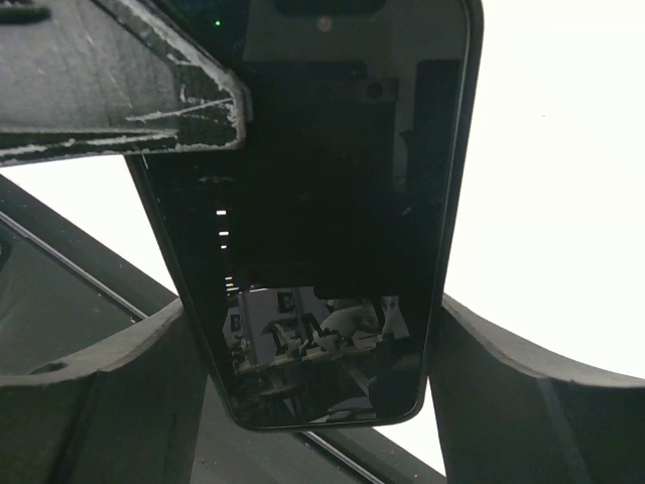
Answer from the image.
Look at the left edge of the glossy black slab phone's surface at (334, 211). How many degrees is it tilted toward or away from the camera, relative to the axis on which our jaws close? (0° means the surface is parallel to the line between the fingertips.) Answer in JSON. {"direction": "toward", "degrees": 1}
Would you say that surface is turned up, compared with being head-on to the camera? No.
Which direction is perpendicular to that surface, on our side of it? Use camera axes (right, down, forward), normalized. [0.01, 0.55, -0.84]
